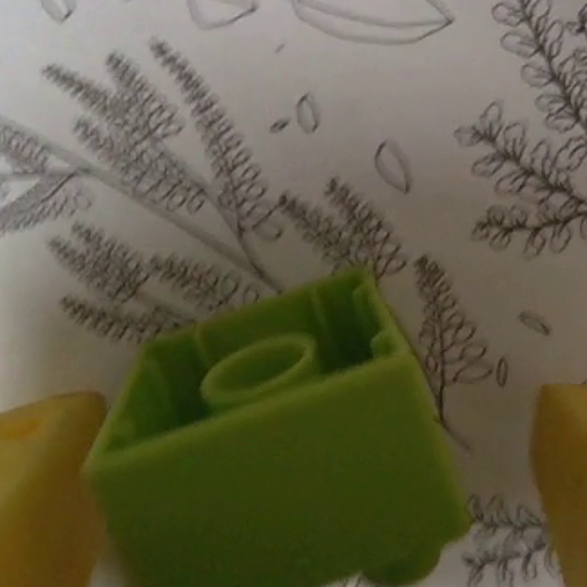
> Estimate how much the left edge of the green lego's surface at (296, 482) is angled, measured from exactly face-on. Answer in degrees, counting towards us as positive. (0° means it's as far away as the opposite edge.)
2
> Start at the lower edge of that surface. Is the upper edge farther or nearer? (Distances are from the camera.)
nearer
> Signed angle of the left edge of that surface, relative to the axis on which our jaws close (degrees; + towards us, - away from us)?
3
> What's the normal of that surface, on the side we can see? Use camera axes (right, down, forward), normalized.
[0.03, 0.35, -0.94]
